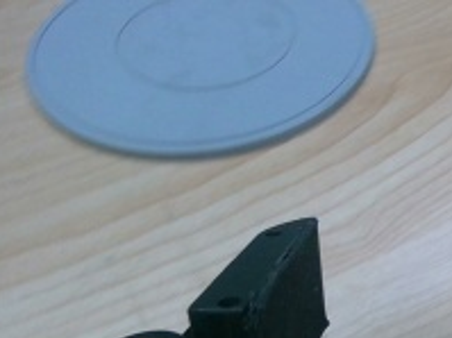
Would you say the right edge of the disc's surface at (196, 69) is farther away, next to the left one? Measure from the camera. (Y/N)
N
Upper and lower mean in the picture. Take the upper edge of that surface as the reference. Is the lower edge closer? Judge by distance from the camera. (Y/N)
Y
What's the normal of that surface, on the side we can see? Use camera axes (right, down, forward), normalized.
(-0.26, -0.67, -0.70)
